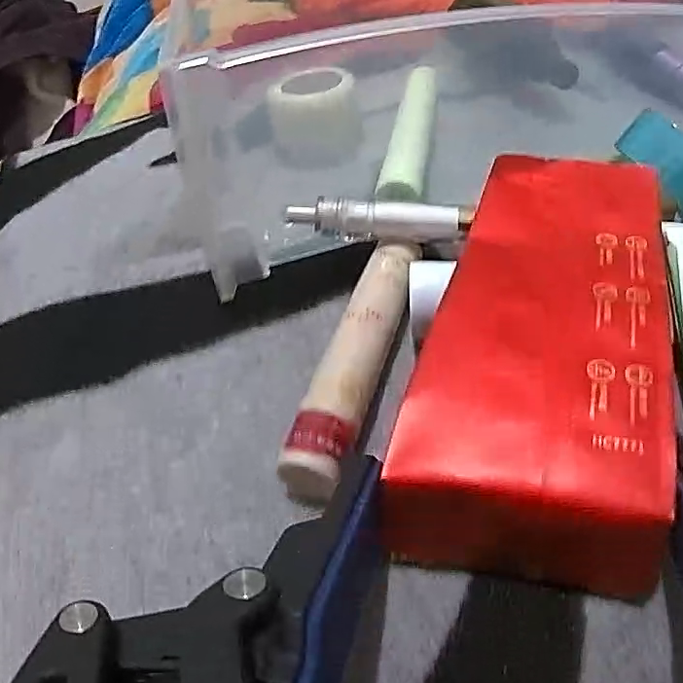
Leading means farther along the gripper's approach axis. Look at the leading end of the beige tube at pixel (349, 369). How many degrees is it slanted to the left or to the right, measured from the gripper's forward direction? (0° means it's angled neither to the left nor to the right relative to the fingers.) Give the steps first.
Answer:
Ends: upper (405, 241); lower (298, 499)
Axis, lower to upper (right, down, forward): [0.33, -0.71, 0.62]
Fingers: [0.28, -0.30, 0.91]
Result: To the right by 8°
